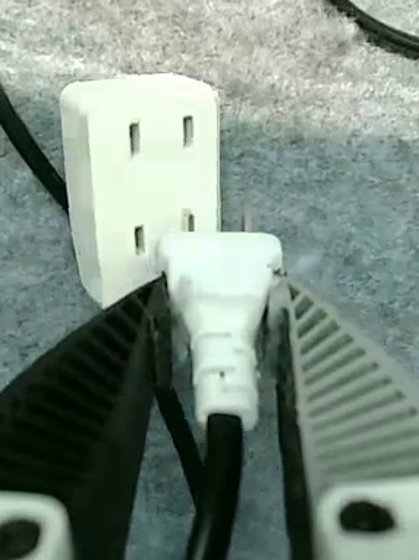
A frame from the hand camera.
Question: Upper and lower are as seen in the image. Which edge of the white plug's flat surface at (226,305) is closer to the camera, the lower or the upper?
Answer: Lower

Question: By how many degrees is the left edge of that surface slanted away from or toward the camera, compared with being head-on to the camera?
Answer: Toward by 2 deg

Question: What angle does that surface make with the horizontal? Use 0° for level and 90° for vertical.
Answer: 67 deg

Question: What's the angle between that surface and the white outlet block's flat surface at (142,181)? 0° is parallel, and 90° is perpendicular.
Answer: 70 deg

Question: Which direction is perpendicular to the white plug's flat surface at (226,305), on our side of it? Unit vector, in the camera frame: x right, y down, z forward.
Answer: [0.01, -0.66, -0.75]

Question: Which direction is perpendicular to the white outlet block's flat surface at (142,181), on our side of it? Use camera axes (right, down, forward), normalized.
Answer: [0.28, 0.44, -0.85]

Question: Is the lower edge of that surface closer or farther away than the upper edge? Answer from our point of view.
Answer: Farther away

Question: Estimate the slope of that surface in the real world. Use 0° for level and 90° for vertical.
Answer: 11 deg

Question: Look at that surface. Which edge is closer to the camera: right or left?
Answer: Left

